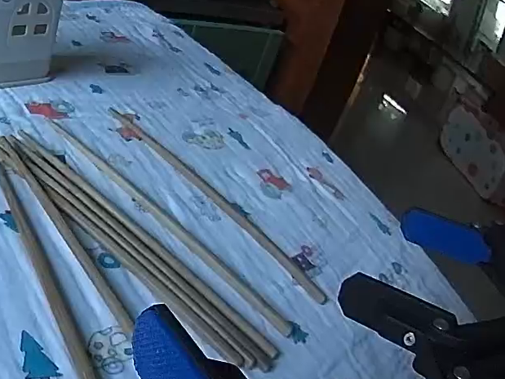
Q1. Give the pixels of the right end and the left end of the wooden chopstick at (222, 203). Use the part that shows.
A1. (326, 302) and (110, 110)

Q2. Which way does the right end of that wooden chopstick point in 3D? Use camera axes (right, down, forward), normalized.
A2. (0.76, 0.60, -0.24)

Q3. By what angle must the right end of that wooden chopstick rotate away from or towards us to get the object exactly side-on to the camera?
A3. Turn it 17 degrees away from us.

